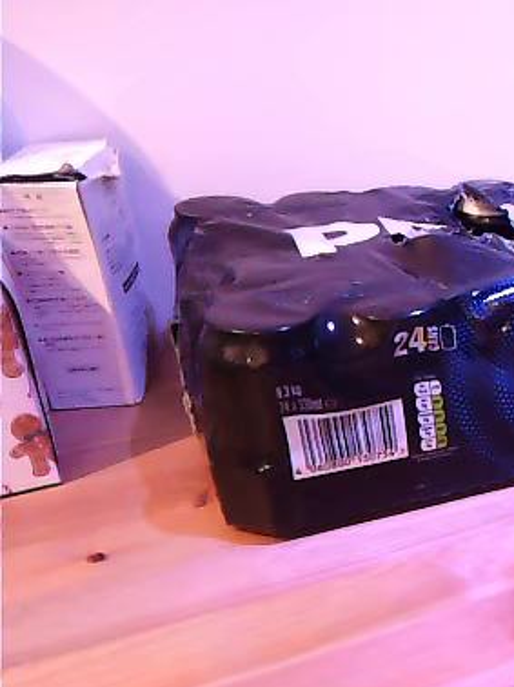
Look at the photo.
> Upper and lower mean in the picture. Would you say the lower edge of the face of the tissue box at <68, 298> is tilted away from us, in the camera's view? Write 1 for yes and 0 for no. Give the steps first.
Normal (right, down, forward): x=-0.05, y=0.44, z=-0.90
Result: 1
